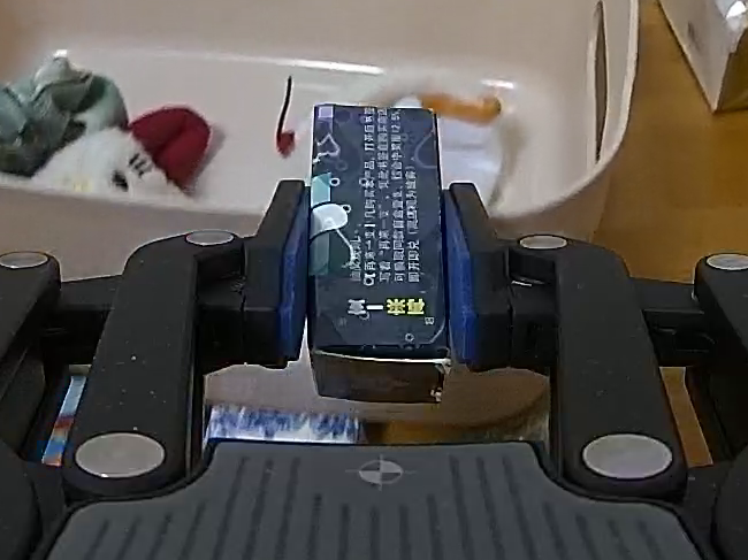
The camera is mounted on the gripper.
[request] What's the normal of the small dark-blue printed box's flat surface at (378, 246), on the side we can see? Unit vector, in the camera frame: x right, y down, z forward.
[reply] (0.04, -0.44, -0.90)
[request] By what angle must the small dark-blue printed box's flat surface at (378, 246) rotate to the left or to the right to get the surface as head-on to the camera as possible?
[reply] turn it 3 degrees left
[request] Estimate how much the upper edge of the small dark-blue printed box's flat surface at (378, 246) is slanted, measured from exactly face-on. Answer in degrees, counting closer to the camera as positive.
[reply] -28
